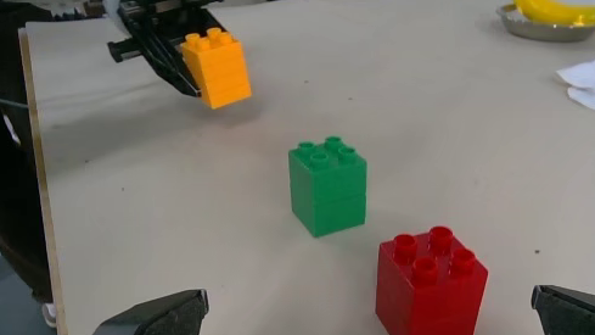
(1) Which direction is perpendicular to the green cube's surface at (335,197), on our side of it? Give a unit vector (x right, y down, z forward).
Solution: [0.41, 0.38, -0.83]
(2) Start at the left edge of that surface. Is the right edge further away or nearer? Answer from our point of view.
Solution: further away
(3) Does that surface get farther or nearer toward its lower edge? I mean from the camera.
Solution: farther
